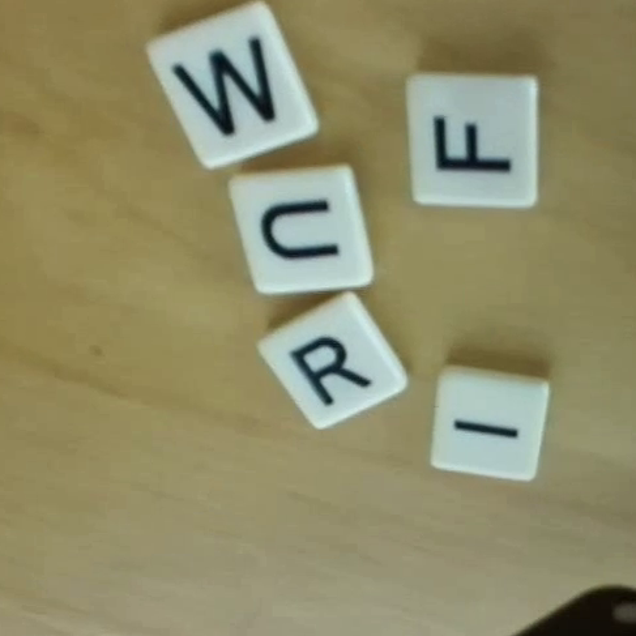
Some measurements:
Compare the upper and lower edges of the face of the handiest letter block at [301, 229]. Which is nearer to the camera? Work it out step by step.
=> Normal (right, down, forward): (-0.26, 0.37, -0.89)
Result: the upper edge
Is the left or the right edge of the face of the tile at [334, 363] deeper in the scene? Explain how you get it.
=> Normal (right, down, forward): (-0.25, 0.37, -0.89)
Result: the left edge
